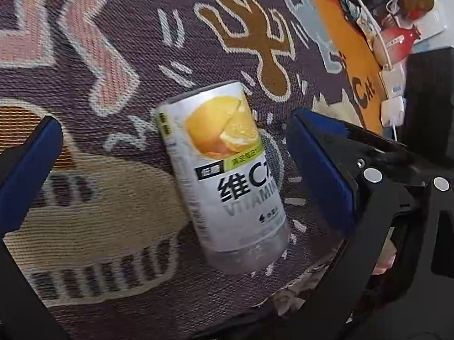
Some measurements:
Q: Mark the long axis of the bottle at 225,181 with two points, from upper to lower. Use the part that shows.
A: 192,91 and 257,270
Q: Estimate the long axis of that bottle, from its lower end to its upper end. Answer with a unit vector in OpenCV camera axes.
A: (-0.34, -0.92, -0.19)
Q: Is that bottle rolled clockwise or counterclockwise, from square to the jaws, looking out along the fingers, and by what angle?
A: 23° CCW
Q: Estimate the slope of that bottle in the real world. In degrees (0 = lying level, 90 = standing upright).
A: 2°
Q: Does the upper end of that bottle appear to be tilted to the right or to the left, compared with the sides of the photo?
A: Left
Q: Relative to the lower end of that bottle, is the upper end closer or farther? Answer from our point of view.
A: Closer
